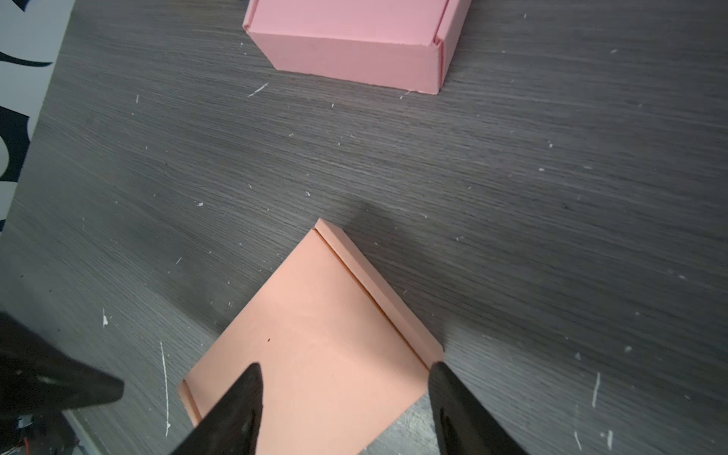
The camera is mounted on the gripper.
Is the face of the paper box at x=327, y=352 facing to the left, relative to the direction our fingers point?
yep

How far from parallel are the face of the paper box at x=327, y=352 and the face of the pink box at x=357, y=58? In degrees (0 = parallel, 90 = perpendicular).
88°

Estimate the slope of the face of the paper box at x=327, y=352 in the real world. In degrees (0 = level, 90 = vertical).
1°

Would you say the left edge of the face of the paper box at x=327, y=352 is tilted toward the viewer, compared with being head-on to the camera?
nope

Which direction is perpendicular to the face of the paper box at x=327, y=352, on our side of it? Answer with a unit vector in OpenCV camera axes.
[-0.30, -0.14, -0.94]

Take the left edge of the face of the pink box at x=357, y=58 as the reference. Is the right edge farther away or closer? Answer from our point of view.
closer

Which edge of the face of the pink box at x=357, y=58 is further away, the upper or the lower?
lower

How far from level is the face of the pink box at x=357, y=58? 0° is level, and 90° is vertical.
88°

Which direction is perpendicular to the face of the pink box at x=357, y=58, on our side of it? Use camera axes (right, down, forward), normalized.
[-0.36, 0.93, -0.05]

